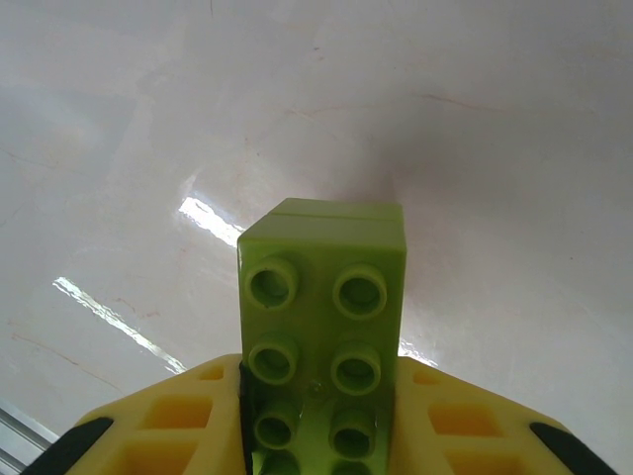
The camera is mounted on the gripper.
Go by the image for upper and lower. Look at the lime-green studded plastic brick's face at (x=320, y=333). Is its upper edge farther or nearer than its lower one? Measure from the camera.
Nearer
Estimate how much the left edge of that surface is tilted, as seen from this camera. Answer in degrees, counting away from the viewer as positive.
8
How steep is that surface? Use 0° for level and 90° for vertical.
5 degrees
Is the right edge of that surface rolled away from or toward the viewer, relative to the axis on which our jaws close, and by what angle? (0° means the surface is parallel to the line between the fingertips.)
7 degrees toward
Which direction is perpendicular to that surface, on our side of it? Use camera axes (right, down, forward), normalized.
x=-0.13, y=0.23, z=-0.96
